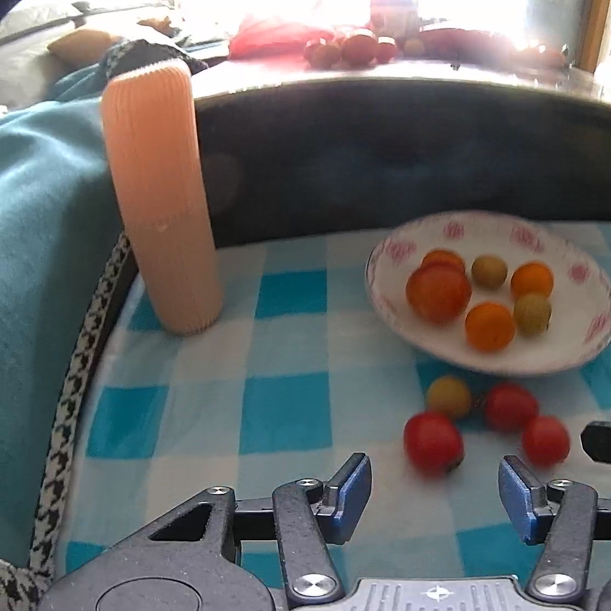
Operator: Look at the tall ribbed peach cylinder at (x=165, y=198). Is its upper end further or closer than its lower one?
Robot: Closer
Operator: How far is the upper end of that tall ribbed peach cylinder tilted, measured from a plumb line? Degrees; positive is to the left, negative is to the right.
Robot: -5
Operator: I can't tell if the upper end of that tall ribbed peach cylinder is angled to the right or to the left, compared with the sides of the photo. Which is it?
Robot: To the left
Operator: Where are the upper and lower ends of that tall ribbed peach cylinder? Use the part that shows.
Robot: (x=155, y=62) and (x=195, y=334)
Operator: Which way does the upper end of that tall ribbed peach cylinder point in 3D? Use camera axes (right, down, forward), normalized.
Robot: [-0.04, -0.79, -0.61]
